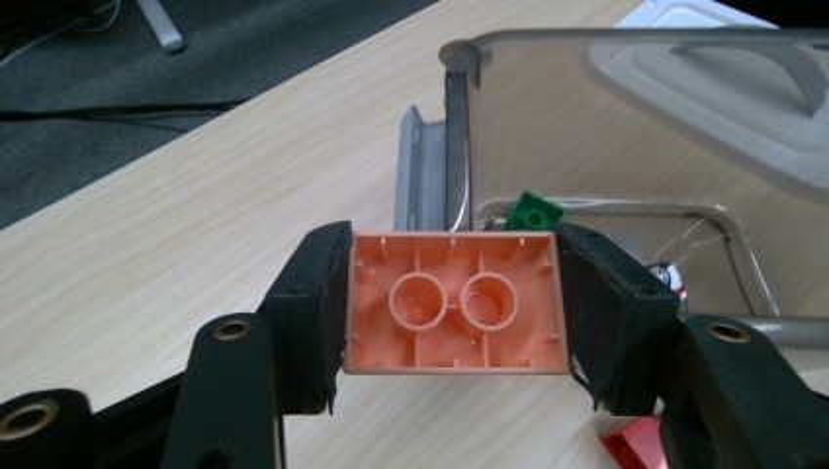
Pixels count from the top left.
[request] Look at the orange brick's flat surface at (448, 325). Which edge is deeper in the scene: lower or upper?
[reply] Upper
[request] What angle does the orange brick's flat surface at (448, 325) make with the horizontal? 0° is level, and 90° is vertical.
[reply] 9 degrees
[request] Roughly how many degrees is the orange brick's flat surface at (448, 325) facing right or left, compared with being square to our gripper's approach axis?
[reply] Left by 3 degrees
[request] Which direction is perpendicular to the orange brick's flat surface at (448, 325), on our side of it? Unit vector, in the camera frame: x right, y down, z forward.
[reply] (-0.04, -0.36, -0.93)
